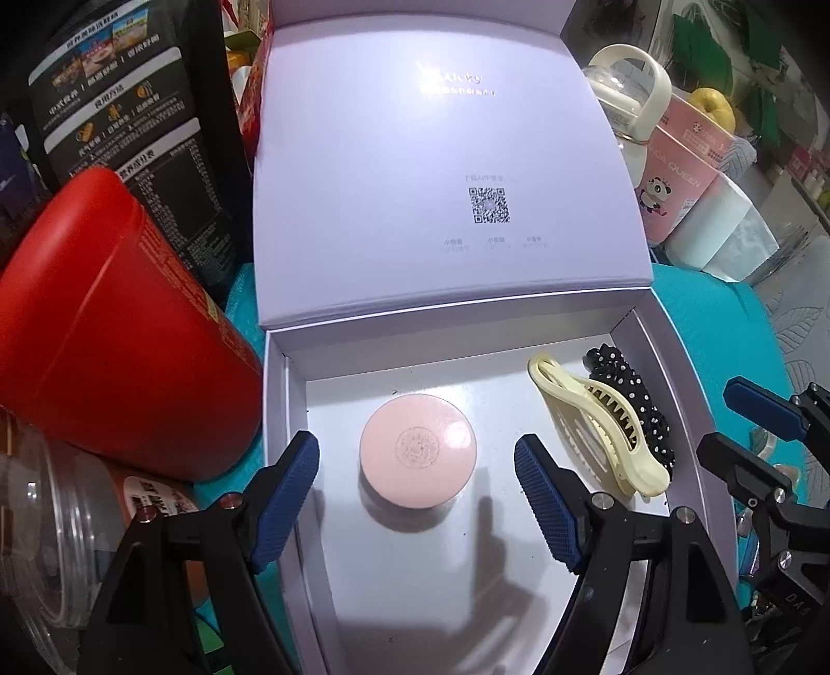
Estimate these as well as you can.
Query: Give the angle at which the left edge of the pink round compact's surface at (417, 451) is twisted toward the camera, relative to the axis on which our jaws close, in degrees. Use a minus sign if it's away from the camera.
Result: -3
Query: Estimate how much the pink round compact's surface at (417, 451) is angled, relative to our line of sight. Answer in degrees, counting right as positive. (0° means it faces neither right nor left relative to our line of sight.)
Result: -1
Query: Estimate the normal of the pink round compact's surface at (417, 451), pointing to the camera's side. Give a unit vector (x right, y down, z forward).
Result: x=-0.03, y=-0.38, z=-0.92
